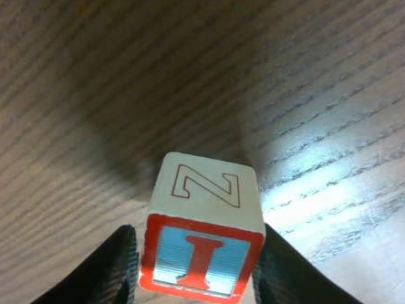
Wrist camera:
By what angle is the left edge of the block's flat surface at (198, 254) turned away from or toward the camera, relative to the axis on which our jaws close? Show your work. Normal (right, down, forward): (-0.07, 0.45, -0.89)
Line between the fingertips: (1.00, 0.01, 0.03)
Result: 6° away
